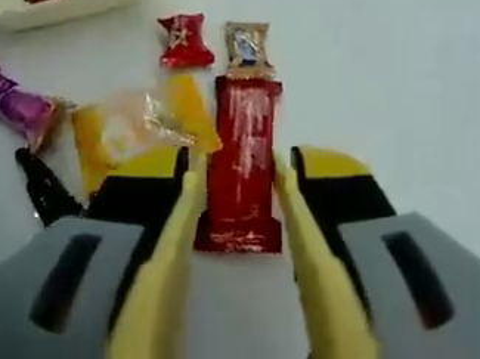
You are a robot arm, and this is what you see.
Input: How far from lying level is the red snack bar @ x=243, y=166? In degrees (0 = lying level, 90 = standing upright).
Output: 6 degrees
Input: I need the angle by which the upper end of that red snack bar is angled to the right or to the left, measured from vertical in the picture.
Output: right by 3 degrees
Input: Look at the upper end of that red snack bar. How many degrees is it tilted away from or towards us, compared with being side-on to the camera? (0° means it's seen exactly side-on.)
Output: away by 11 degrees
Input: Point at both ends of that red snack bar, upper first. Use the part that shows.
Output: x=246, y=78 and x=239, y=253
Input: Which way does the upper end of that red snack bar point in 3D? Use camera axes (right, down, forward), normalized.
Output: [0.04, -0.99, 0.14]
